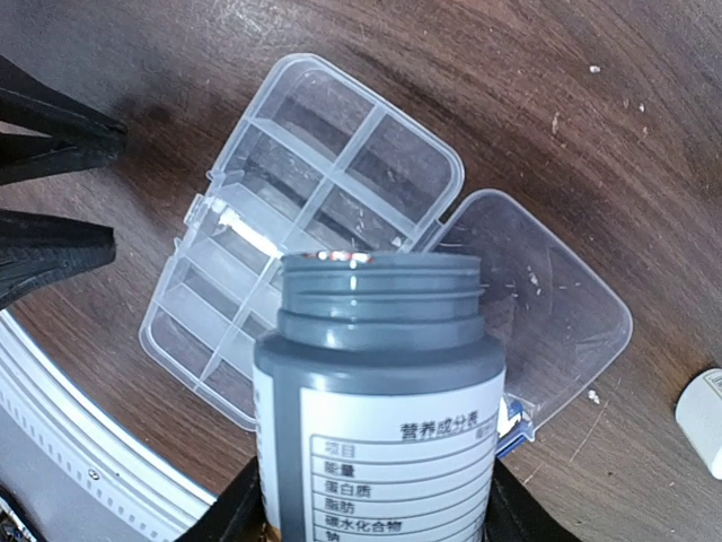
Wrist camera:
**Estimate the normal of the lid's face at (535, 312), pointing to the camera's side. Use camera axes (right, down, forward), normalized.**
x=-0.16, y=0.30, z=-0.94

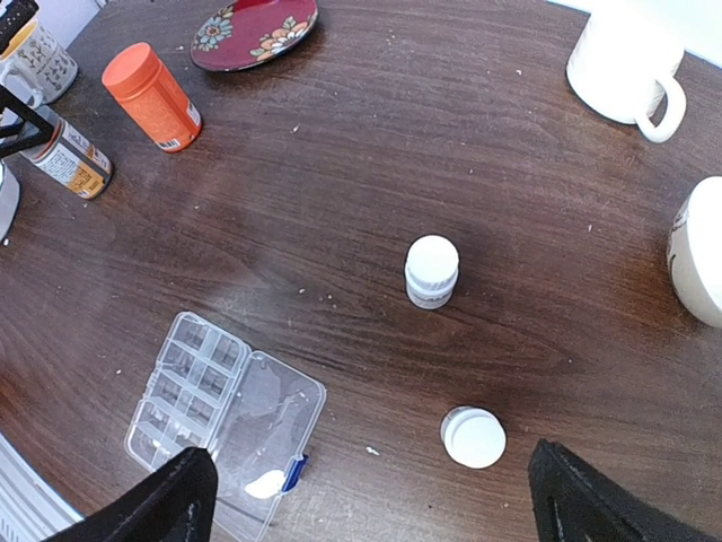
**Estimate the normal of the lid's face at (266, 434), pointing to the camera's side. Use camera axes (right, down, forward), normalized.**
x=-0.05, y=-0.28, z=-0.96

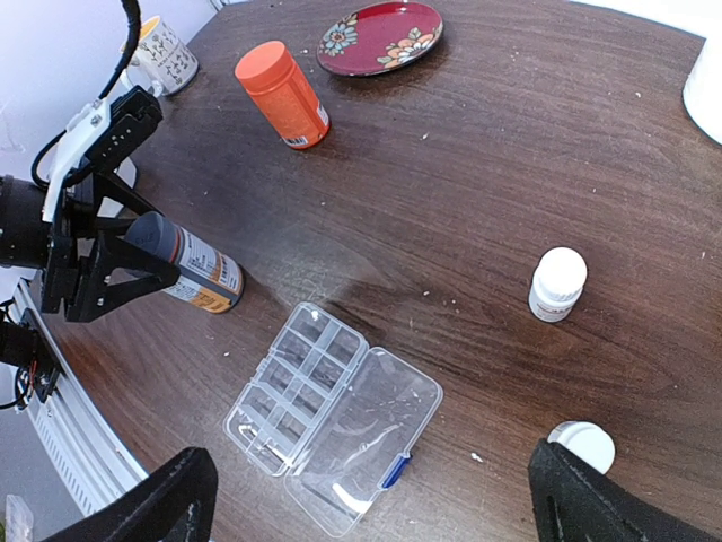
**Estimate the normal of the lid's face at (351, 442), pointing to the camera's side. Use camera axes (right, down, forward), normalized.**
x=-0.29, y=-0.34, z=-0.89

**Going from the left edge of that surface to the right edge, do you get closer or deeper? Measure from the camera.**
Closer.

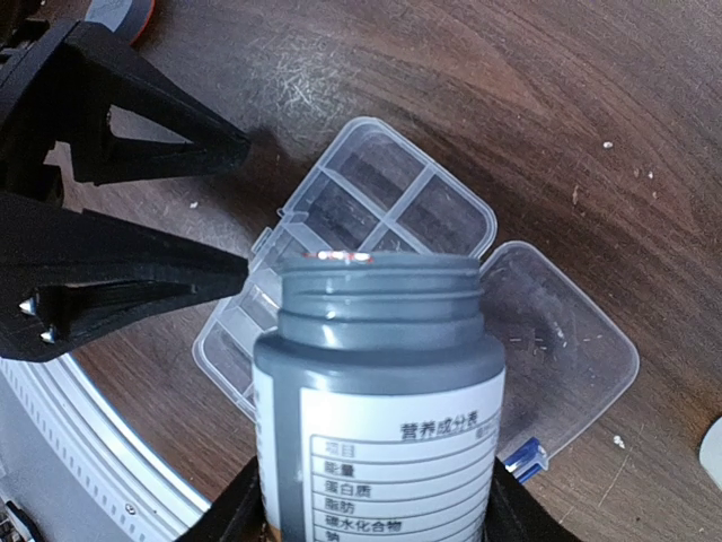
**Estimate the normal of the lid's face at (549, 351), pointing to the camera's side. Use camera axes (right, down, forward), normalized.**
x=-0.26, y=0.11, z=-0.96

